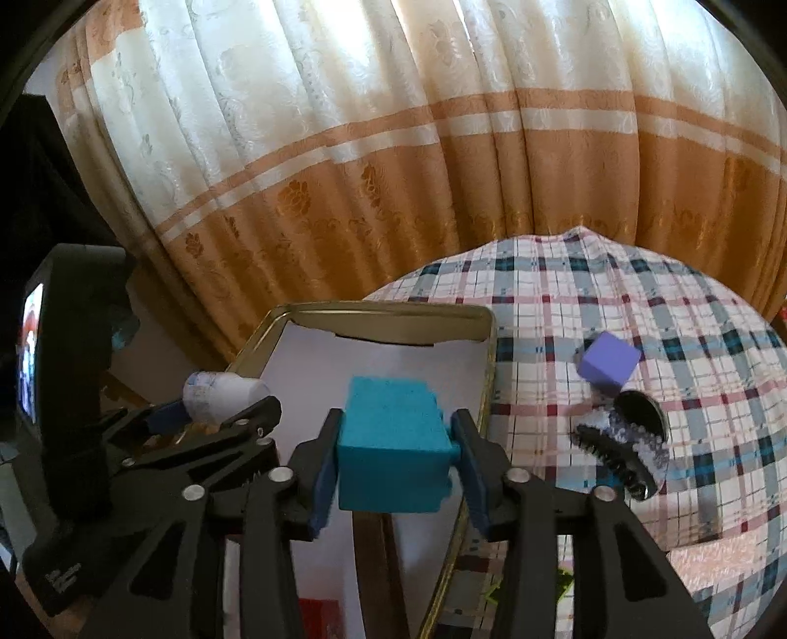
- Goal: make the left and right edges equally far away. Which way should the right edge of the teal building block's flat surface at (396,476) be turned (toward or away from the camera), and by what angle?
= Turn it 1 deg toward the camera
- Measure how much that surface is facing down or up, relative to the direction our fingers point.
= 2 deg down
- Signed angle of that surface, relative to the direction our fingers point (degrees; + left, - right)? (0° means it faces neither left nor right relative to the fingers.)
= -1
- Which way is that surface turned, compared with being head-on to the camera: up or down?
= Down
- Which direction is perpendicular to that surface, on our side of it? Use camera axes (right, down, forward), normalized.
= (0.01, 0.22, -0.97)
